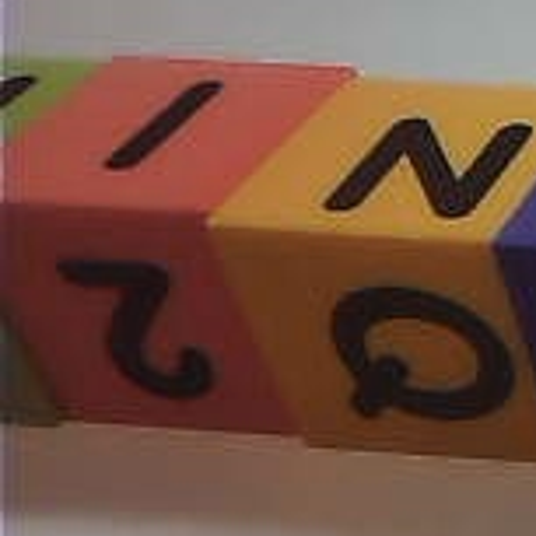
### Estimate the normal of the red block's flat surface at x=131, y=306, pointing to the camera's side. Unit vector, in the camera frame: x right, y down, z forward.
(-0.48, 0.59, -0.65)

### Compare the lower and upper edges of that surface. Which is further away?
The lower edge.

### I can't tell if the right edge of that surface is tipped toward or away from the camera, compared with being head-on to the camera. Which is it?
Toward the camera.

